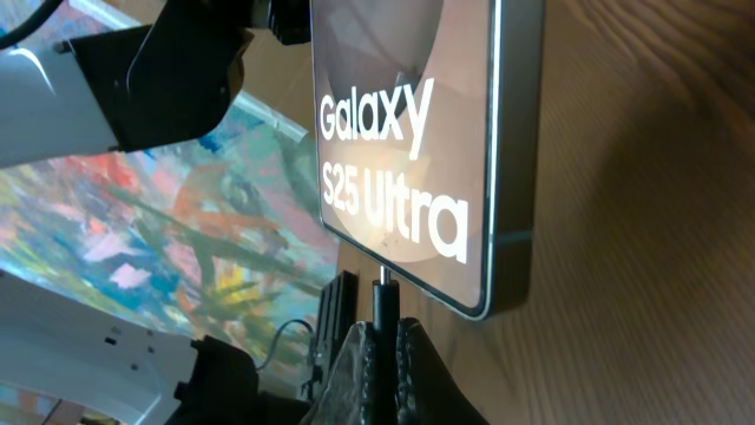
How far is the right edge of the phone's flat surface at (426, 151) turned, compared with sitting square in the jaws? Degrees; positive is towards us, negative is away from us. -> 62
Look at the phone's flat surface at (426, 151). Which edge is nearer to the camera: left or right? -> right
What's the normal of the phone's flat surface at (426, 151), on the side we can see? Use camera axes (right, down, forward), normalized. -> [-0.88, 0.10, -0.46]
